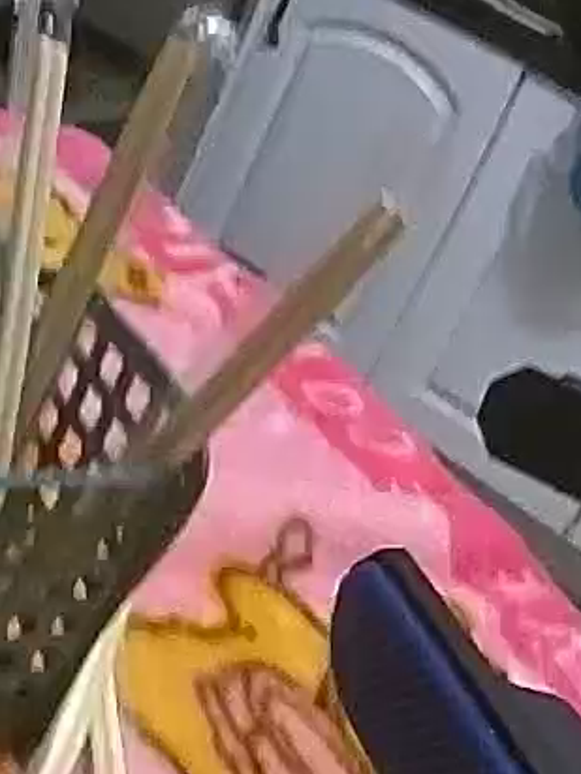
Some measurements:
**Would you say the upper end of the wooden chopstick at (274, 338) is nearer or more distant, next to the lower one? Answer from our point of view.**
nearer

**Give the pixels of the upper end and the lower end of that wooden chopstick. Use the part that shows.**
(395, 206) and (149, 467)

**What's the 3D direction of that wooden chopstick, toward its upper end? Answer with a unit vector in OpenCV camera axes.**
[0.65, -0.64, -0.42]

